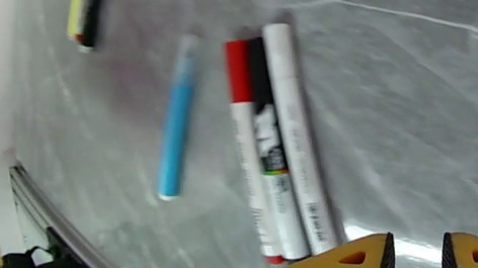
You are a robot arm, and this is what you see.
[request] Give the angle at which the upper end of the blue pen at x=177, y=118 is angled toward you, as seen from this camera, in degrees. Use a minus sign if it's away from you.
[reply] 21
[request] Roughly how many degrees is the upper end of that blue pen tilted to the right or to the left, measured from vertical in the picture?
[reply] 8 deg right
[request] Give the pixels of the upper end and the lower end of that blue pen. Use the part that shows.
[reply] x=192, y=34 and x=169, y=201
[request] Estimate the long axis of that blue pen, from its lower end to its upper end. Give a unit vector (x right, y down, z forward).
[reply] [0.19, -0.92, -0.35]
